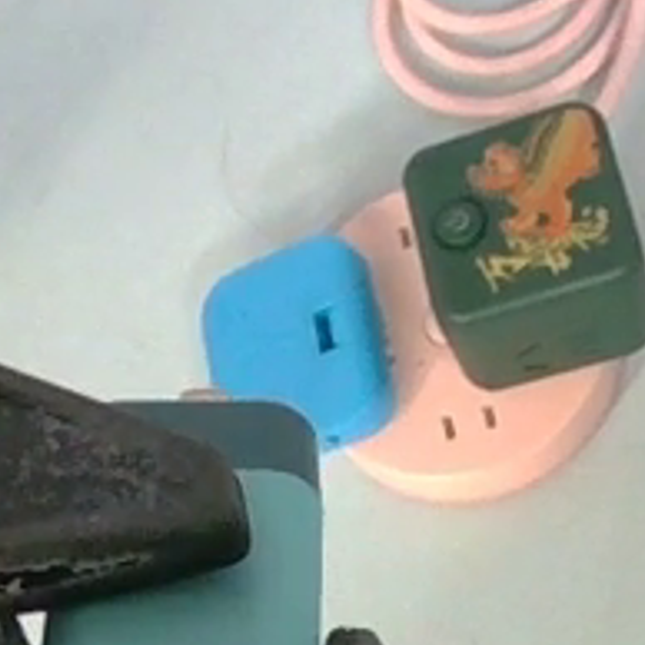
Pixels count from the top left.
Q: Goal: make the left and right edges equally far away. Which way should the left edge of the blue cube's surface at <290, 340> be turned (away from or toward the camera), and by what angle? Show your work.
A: Normal (right, down, forward): (-0.36, -0.36, -0.86)
Result: Turn it toward the camera by 24 degrees.
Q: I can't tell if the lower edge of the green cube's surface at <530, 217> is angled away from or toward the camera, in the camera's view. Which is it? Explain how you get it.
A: Normal (right, down, forward): (-0.29, -0.36, -0.89)
Result: Toward.
